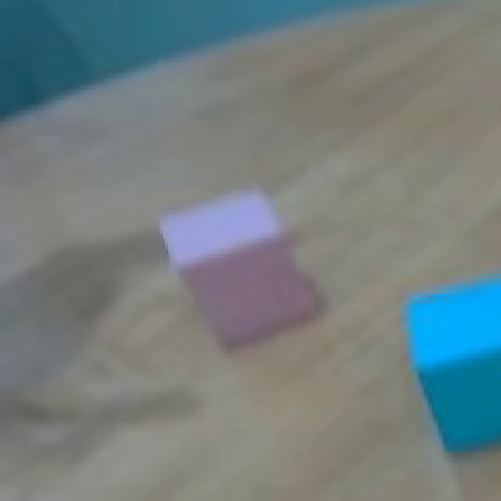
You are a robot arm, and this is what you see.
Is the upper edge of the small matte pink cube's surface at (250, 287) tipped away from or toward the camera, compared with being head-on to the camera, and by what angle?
Toward by 29 degrees.
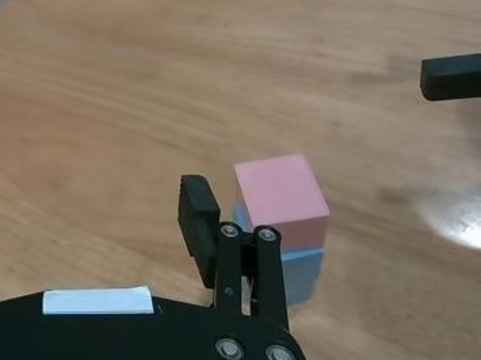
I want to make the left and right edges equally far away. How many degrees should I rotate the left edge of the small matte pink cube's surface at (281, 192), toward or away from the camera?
Turn it away from the camera by 5 degrees.
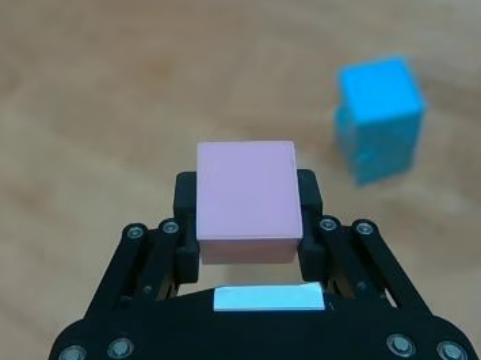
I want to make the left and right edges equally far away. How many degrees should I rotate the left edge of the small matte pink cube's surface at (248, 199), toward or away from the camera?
Turn it away from the camera by 1 degree.
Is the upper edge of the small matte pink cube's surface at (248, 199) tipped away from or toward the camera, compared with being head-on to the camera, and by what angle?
Away by 20 degrees.
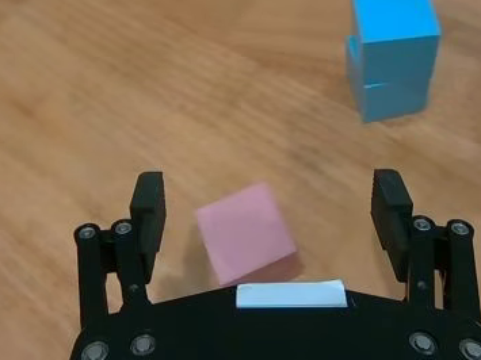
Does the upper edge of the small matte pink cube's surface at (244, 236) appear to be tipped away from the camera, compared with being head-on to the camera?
Yes.
